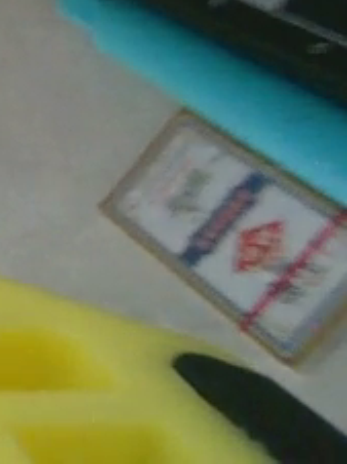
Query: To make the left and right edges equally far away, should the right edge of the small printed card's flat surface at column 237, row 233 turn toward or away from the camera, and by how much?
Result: Turn it 19° away from the camera
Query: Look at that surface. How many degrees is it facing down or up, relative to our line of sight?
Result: 9° up
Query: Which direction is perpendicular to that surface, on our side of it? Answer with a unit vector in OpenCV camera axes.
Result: (-0.36, -0.15, -0.92)
